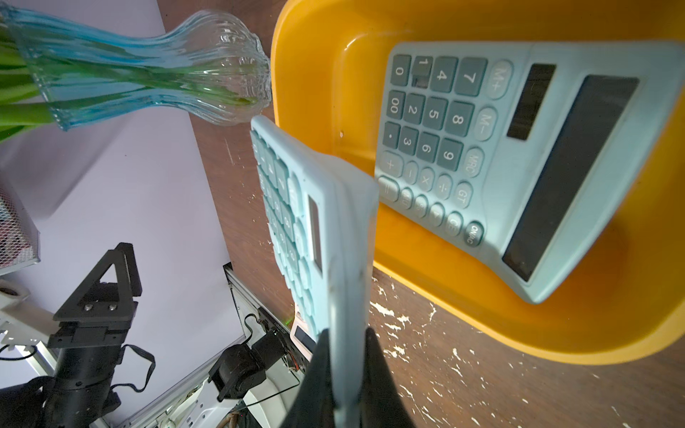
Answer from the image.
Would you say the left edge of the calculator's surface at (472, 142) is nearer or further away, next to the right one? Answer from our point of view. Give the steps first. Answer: Normal (right, down, forward): x=-0.78, y=0.29, z=-0.56
Result: Further away
